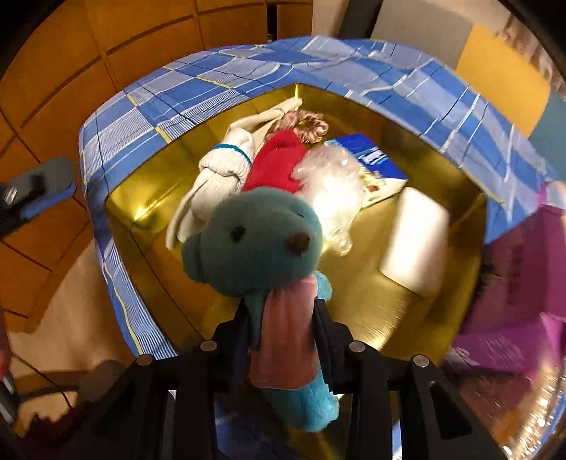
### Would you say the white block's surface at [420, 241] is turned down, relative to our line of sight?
no

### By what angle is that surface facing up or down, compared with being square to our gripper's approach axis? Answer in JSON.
{"direction": "up", "degrees": 37}

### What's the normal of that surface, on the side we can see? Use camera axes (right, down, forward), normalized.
[0.02, -0.45, -0.89]

